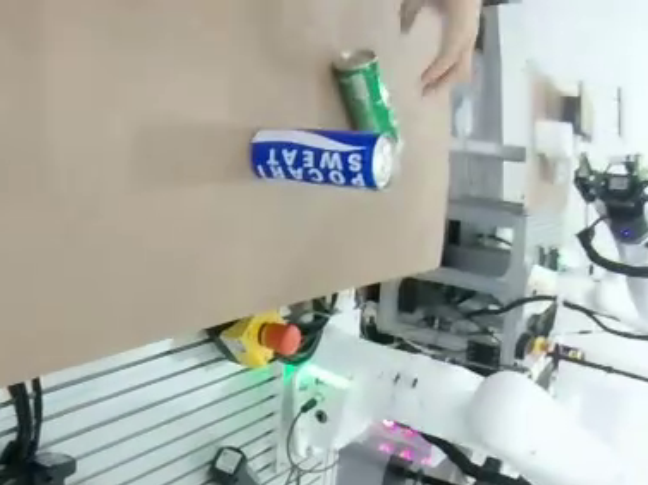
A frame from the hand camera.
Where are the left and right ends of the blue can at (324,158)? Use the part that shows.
(251,154) and (396,163)
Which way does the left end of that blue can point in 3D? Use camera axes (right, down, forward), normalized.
(-0.87, -0.12, 0.48)
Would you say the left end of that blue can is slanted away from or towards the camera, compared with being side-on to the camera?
Away
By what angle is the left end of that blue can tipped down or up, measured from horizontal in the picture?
Up by 4 deg
